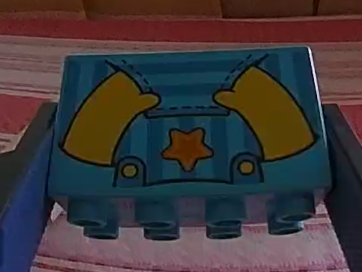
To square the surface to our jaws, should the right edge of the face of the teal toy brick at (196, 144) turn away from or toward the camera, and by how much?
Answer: turn it away from the camera by 3 degrees
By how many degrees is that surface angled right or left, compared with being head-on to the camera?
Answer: left by 2 degrees
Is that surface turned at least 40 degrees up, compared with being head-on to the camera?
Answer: no
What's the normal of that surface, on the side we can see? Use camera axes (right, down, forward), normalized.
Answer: x=-0.06, y=-0.39, z=-0.92
